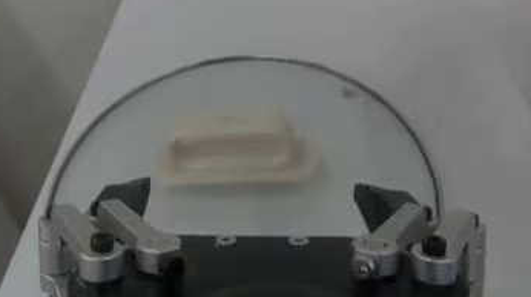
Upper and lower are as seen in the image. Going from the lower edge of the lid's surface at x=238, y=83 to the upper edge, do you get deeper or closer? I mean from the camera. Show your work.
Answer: Normal (right, down, forward): x=-0.06, y=-0.64, z=-0.77
Result: deeper
